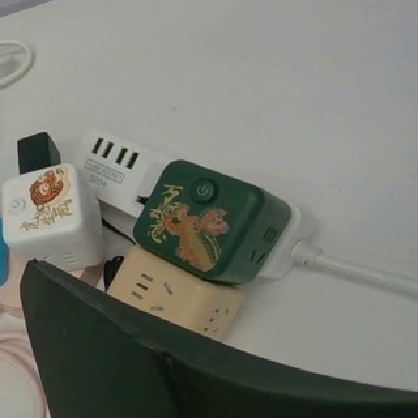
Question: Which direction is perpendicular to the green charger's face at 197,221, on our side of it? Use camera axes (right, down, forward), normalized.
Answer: [-0.33, -0.17, -0.93]

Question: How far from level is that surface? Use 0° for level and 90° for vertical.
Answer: 21°

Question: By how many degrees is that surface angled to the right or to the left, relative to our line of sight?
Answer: 21° to the left

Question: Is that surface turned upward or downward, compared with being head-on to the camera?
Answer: upward

